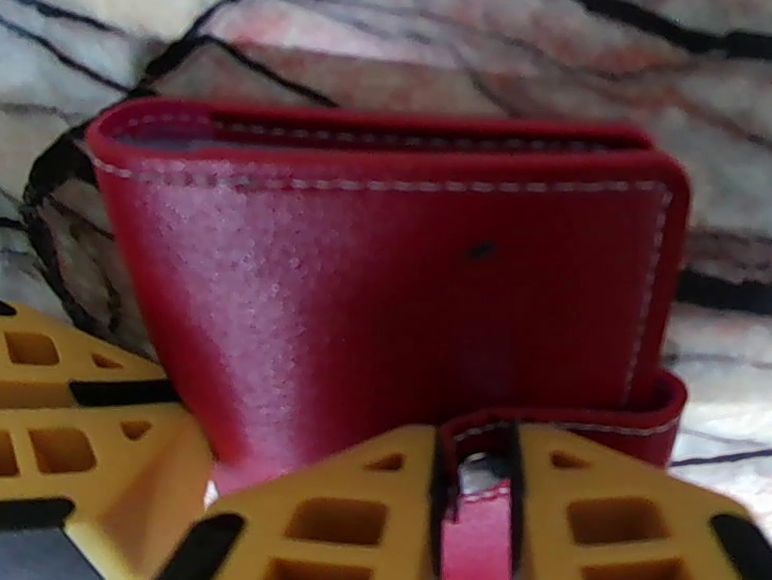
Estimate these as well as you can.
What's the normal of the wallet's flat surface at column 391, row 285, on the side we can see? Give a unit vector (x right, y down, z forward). (-0.12, 0.61, -0.79)
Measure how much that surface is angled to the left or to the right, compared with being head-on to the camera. Left by 8°.
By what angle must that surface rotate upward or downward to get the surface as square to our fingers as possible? Turn it down by 9°.
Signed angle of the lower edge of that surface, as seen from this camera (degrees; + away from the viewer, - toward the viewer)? 37
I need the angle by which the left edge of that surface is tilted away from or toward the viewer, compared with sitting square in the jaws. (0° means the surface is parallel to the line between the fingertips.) 0°.
